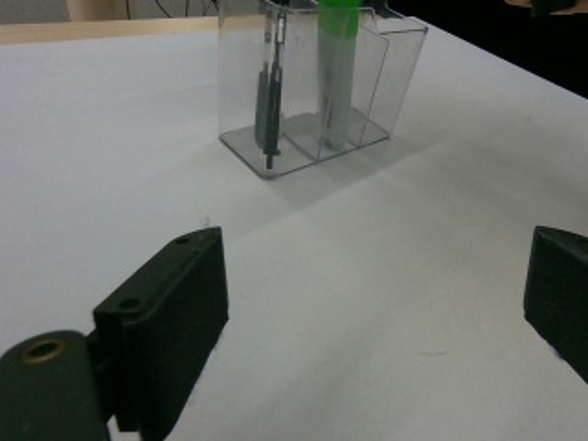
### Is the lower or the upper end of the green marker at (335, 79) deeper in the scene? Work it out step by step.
Ends: upper (336, 0); lower (335, 149)
Axis, lower to upper (right, down, forward): x=-0.07, y=-0.60, z=-0.79
Result: the lower end

